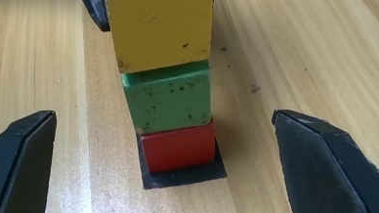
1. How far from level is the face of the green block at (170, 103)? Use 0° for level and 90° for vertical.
89°
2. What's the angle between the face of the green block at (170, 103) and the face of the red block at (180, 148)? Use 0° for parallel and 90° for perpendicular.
4°
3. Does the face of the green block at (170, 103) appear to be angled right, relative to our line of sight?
yep
